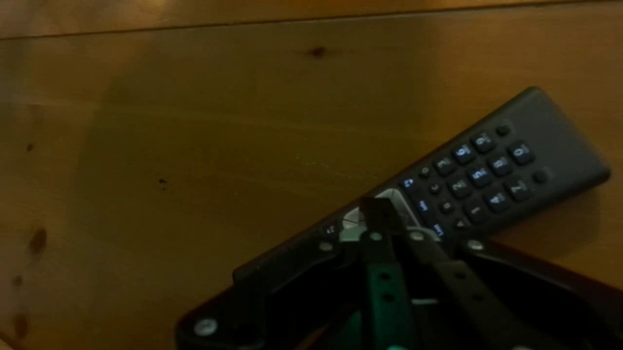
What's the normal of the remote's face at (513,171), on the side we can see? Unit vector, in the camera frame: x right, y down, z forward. [-0.40, -0.23, -0.89]
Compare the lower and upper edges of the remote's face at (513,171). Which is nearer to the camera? lower
